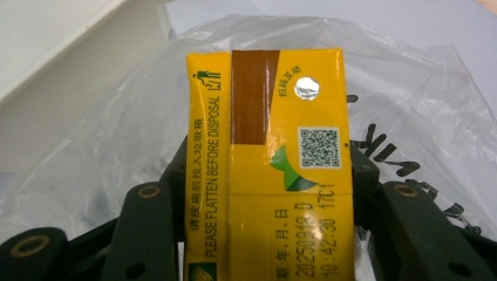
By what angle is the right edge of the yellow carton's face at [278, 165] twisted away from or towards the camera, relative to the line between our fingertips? 3° towards
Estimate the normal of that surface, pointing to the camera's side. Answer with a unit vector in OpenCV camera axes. x=-0.04, y=-0.14, z=-0.99
